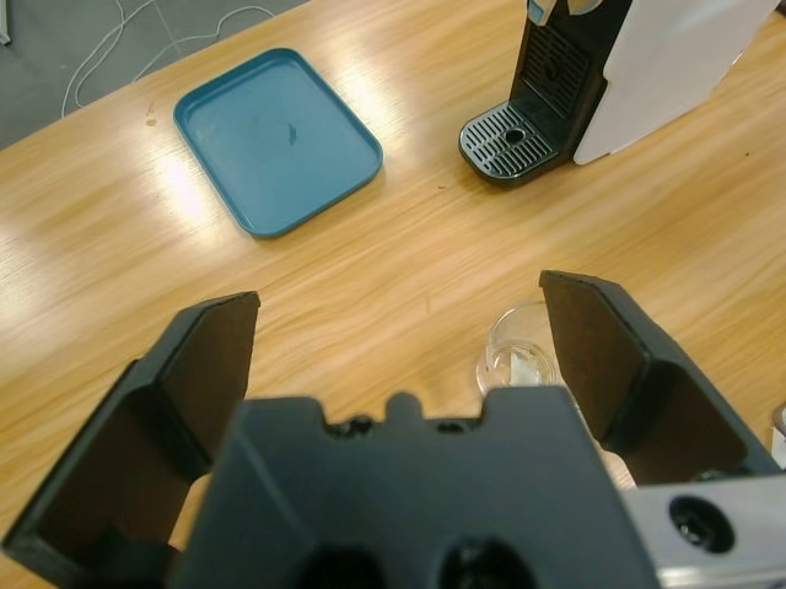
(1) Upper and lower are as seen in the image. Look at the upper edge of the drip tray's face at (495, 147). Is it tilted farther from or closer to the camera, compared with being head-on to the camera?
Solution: farther
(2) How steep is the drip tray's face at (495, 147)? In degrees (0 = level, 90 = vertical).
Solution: 1°
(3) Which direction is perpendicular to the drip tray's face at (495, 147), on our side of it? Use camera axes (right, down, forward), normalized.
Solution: x=-0.10, y=-0.36, z=-0.93
